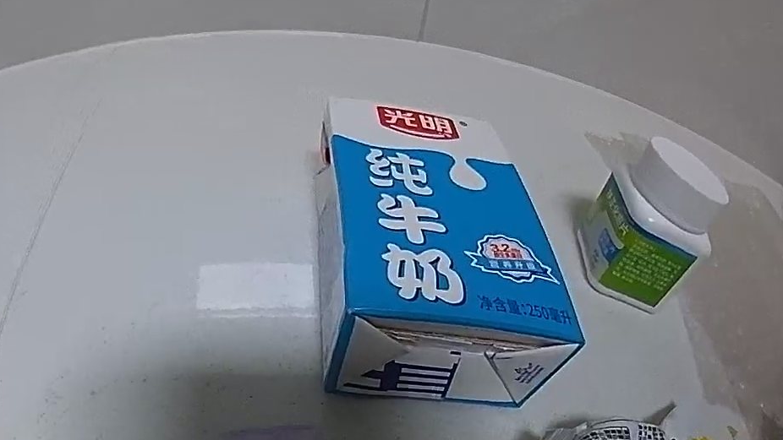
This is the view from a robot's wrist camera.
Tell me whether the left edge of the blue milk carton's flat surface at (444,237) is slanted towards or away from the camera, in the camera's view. towards
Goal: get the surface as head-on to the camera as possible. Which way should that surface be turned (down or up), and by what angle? turn it 49 deg down
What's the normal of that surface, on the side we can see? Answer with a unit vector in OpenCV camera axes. (0.21, -0.75, -0.63)
